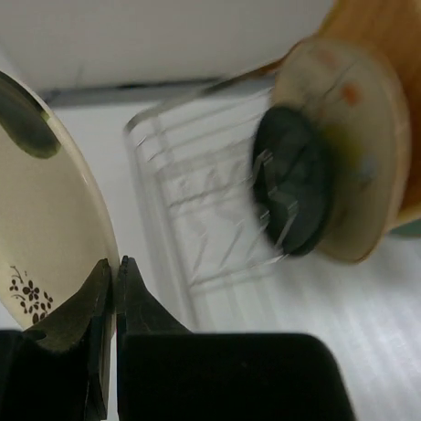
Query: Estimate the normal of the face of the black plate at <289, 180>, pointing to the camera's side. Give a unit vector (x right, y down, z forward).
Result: [-0.92, 0.13, -0.38]
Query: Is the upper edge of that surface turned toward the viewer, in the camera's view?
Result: Yep.
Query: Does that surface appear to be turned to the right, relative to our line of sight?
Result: Nope.
